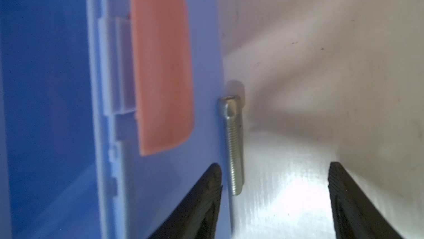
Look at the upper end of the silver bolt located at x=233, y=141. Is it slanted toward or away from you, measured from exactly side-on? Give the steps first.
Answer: Ends: upper x=229, y=95; lower x=238, y=194
Axis, lower to upper (right, down, forward): (-0.13, -0.95, -0.29)
Result: Toward me
